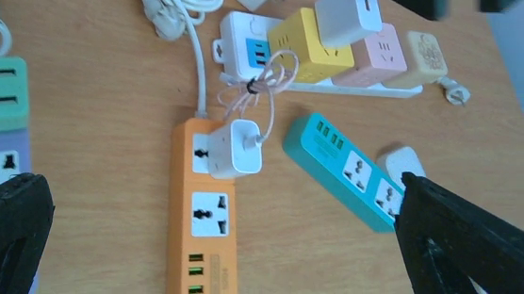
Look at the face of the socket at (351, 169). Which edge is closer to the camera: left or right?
Left
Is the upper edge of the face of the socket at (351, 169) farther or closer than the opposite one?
Farther
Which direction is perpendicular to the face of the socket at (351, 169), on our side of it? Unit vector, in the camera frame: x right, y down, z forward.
[0.55, -0.19, -0.81]
